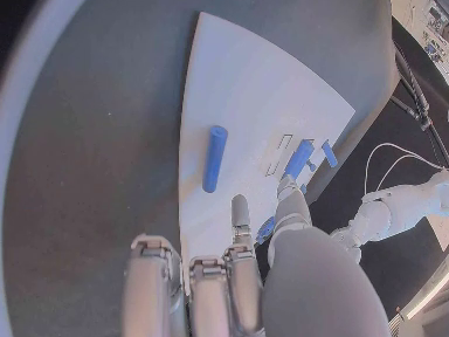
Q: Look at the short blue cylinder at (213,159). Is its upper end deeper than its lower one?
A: no
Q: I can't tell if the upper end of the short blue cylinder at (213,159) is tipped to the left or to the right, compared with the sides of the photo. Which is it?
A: right
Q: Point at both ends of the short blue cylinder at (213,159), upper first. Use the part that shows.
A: (220,126) and (208,192)
